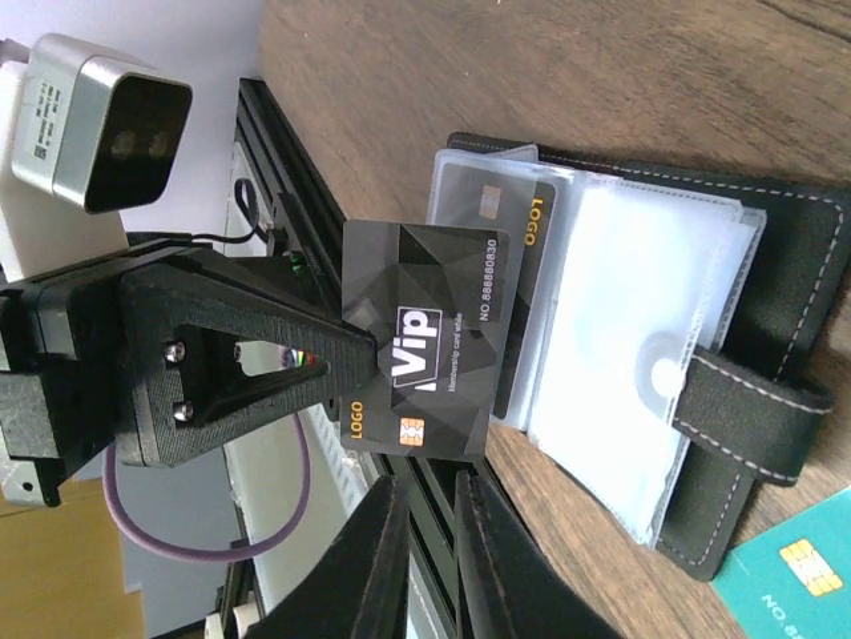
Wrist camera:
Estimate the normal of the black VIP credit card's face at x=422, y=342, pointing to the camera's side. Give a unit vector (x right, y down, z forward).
x=-0.07, y=0.30, z=-0.95

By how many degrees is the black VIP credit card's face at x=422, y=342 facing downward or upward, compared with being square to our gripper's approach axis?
8 degrees up

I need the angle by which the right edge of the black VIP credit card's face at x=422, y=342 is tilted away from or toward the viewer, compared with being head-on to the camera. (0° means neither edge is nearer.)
5 degrees toward

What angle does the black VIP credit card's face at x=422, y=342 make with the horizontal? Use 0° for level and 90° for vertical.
55 degrees

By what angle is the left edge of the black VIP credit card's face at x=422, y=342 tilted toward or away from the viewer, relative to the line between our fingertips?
4 degrees away

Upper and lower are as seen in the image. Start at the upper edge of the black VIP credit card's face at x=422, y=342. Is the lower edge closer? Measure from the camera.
no

